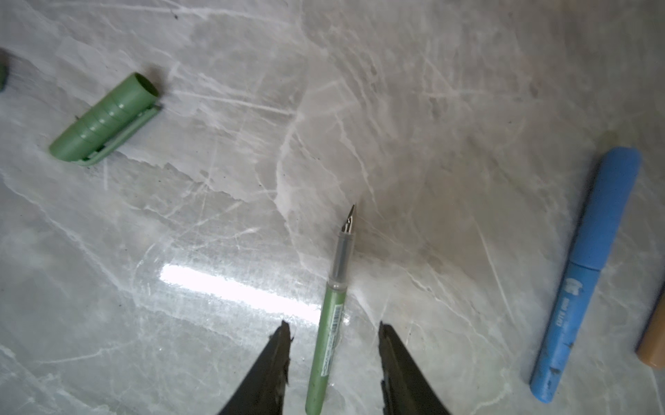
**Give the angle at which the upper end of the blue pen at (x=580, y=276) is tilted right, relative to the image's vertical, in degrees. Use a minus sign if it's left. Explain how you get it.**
Ends: upper (x=618, y=147); lower (x=542, y=402)
Result: 17

